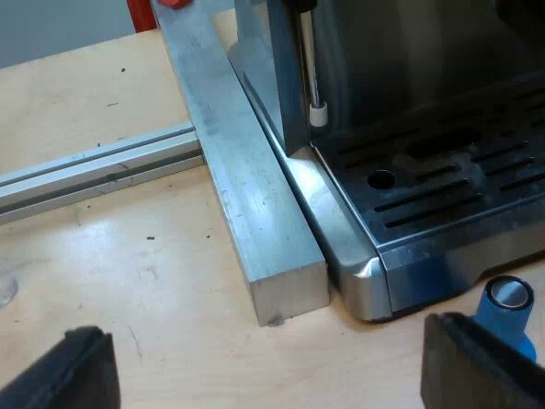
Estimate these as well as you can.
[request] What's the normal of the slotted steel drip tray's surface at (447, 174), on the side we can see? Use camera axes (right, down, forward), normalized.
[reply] x=-0.11, y=-0.70, z=-0.70
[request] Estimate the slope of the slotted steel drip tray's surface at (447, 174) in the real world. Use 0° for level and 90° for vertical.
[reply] 1°
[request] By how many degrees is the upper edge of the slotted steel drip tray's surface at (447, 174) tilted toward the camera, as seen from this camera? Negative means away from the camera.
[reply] -48
